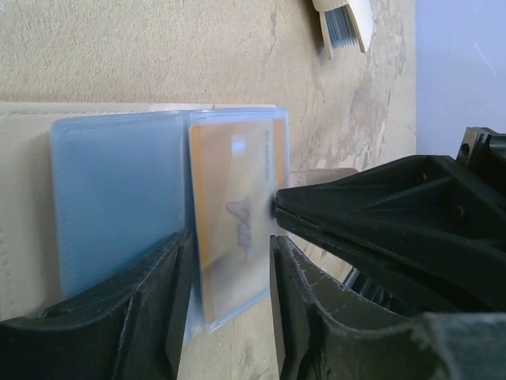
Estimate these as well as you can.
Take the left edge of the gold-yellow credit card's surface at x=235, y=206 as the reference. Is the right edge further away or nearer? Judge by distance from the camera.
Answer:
Further away.
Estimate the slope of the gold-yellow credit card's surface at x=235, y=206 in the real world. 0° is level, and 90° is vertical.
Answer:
7°.
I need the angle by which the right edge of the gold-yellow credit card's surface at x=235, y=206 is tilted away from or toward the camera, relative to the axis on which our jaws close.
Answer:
Away from the camera by 48°.
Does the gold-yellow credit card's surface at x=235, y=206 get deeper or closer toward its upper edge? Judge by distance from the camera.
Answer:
Closer.
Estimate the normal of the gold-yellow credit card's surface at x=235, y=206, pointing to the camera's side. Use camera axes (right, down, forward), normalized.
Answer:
[0.76, 0.10, -0.65]
